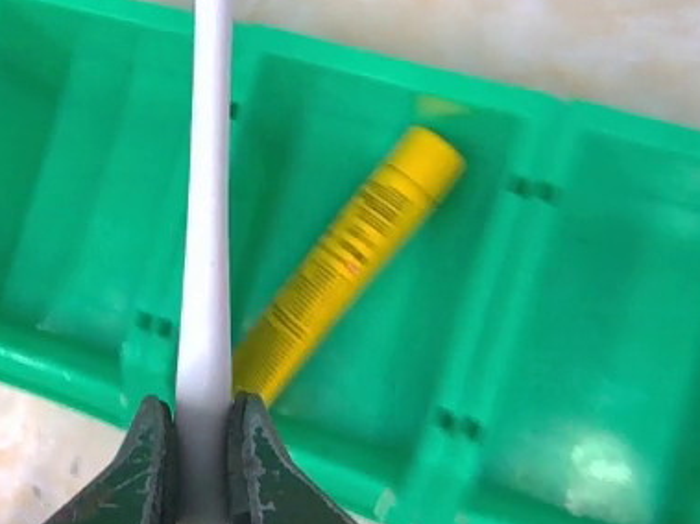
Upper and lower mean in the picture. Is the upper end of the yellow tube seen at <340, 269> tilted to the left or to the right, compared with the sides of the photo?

right

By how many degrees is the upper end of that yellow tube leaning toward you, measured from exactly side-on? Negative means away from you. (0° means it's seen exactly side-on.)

0

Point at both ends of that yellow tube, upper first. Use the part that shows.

<444, 141> and <240, 392>

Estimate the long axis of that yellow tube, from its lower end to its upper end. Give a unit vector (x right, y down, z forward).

(0.63, -0.78, 0.02)

